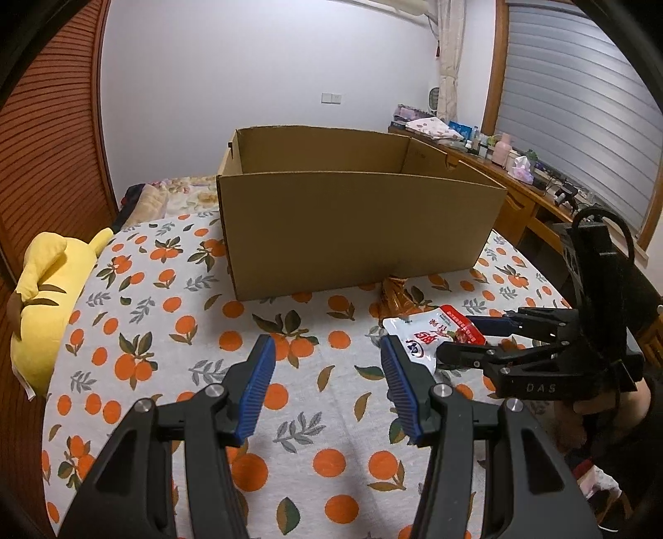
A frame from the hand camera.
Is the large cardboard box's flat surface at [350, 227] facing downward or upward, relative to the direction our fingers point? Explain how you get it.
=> Normal (right, down, forward): (0.29, 0.66, -0.69)
Fingers: (-0.02, -0.24, 0.97)
Result: down
